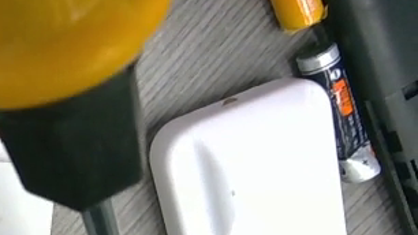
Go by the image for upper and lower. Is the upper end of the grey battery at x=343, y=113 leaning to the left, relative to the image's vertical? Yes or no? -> Yes.
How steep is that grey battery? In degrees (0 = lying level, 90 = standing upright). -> 2 degrees.
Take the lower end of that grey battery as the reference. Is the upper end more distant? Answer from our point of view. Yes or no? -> No.
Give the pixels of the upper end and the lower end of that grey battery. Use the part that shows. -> x=321, y=46 and x=365, y=180
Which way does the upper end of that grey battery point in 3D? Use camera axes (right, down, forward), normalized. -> [-0.38, -0.85, -0.37]
